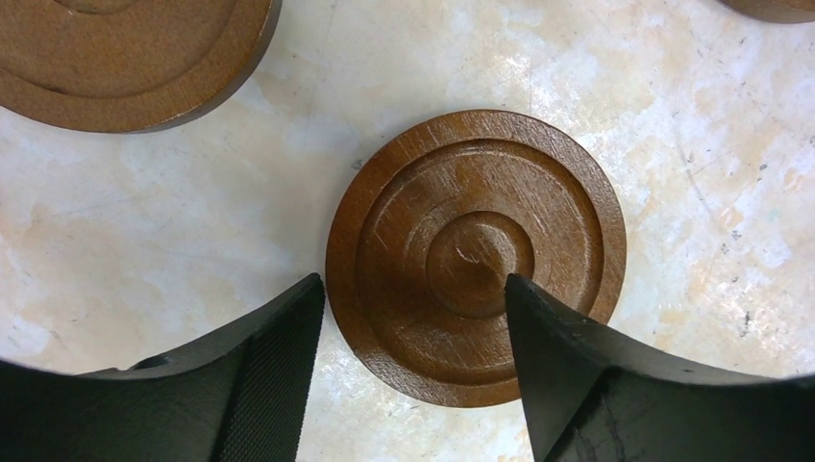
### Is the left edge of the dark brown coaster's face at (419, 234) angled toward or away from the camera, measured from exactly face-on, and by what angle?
7 deg toward the camera.

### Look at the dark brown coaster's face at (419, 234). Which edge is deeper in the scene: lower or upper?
The lower edge.

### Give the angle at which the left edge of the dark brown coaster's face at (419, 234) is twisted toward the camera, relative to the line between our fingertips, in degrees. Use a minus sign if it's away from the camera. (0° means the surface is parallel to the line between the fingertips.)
6

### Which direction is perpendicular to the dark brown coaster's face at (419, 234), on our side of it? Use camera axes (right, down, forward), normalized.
[0.08, 0.19, -0.98]

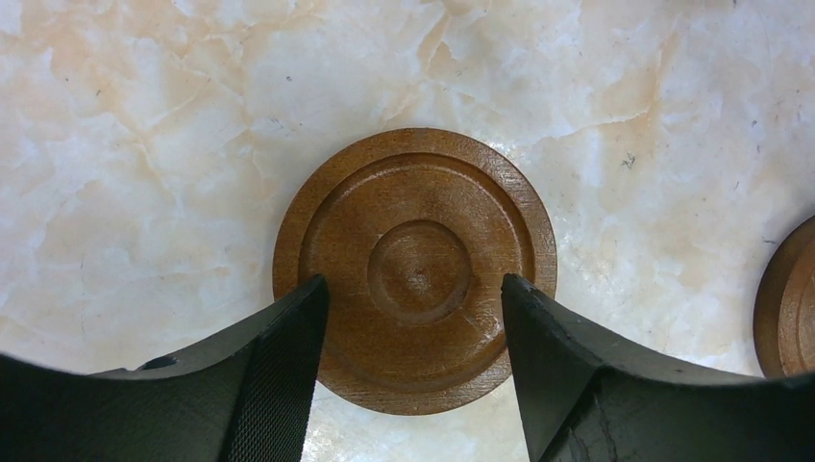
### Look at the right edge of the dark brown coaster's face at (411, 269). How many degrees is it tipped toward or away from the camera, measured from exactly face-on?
6 deg away from the camera.

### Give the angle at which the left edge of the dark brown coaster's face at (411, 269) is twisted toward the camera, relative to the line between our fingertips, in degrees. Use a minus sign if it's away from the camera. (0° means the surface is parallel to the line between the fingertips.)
6

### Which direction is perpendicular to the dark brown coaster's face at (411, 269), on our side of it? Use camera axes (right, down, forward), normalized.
[0.09, 0.05, -0.99]

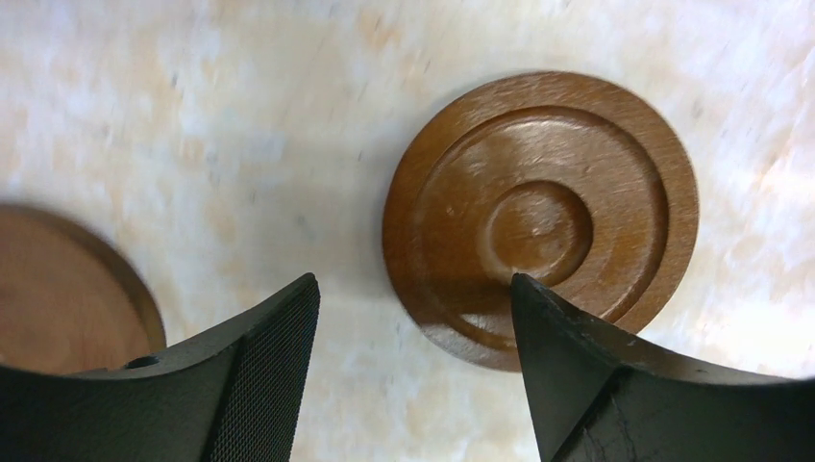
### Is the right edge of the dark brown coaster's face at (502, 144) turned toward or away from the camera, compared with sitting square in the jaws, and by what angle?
3 deg toward the camera.

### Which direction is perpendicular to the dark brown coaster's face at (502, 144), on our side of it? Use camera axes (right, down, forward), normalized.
[-0.06, 0.28, -0.96]

